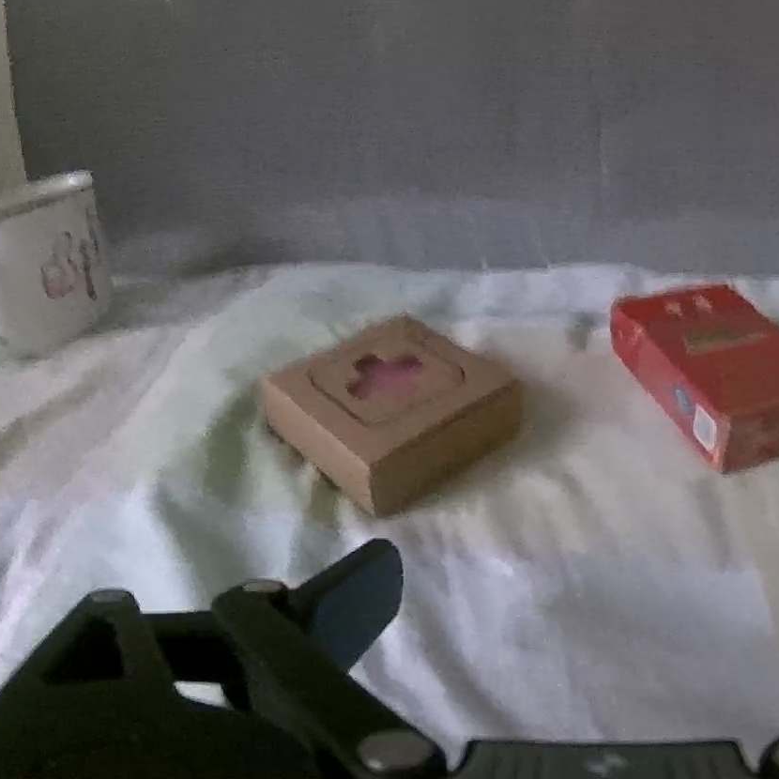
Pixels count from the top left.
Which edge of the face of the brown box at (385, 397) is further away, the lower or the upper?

the upper edge

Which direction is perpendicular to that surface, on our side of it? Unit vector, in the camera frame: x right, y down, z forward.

[-0.12, -0.80, -0.59]

